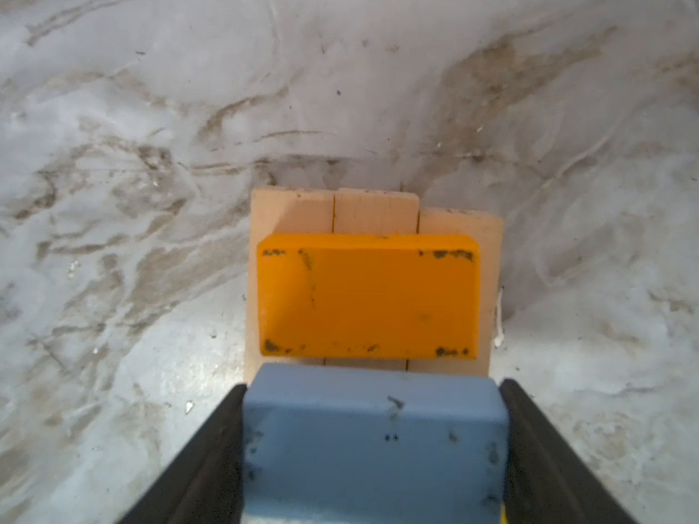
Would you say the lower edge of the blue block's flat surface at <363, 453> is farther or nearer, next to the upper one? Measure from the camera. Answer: Farther.
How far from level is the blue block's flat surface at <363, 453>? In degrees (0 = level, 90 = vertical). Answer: 5°.
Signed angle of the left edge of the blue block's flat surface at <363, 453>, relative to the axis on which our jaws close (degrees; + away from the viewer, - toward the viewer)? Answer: 2
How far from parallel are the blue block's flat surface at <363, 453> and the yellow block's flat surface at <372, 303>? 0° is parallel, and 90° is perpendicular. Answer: 4°.
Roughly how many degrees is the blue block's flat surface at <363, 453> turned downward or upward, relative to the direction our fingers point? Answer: Upward by 27°.
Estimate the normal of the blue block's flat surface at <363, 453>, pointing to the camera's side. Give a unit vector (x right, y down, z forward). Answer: x=-0.09, y=0.18, z=-0.98
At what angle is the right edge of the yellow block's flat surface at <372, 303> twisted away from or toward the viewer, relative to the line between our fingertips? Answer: Toward the viewer by 1°.
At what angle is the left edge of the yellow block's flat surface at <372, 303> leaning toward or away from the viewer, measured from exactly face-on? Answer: Away from the viewer by 1°.
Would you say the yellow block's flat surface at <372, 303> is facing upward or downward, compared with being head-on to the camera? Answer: Downward.
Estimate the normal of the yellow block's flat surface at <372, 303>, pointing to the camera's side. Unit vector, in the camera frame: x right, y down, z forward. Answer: x=-0.08, y=0.24, z=-0.97
